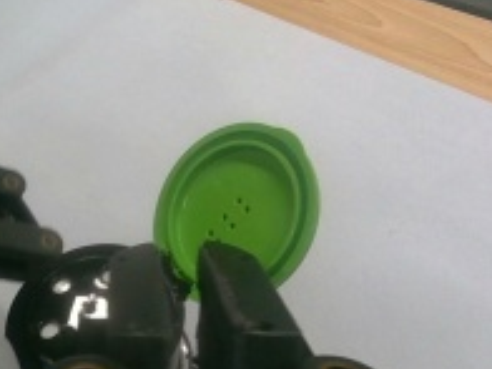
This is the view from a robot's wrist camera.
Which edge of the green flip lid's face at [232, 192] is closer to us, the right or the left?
Right

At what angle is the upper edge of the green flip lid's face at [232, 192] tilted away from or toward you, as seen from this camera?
Away by 2 deg

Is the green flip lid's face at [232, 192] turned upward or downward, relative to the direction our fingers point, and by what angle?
Up by 13 deg

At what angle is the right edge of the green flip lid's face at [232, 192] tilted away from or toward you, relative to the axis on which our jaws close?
Toward by 30 deg

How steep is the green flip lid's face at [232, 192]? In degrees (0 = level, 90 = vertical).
43 deg

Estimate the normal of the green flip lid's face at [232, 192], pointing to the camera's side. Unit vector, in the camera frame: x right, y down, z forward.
[-0.30, -0.04, -0.95]

